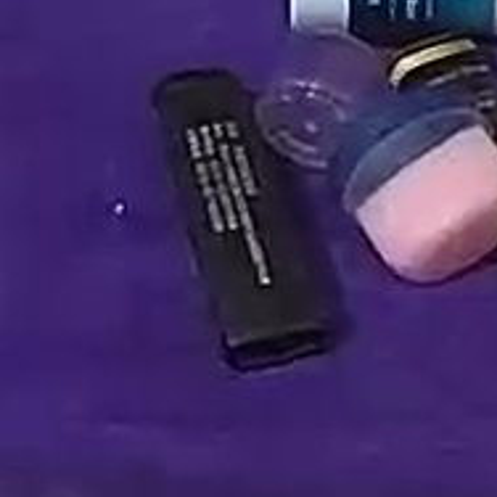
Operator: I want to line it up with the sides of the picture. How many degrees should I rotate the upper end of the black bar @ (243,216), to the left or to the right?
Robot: Turn it right by 18 deg.
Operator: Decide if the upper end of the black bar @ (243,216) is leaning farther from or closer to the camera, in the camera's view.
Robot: Farther.
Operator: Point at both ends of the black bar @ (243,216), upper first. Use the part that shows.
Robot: (195,66) and (292,365)
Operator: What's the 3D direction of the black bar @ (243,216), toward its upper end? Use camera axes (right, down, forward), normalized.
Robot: x=-0.24, y=-0.75, z=0.62
